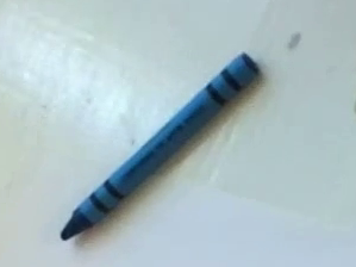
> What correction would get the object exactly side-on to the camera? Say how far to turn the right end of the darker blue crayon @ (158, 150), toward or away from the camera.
Turn it 16° away from the camera
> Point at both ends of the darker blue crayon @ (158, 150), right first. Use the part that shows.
(253, 60) and (63, 239)
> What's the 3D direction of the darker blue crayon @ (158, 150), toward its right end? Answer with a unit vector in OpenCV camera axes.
x=0.71, y=-0.66, z=-0.24
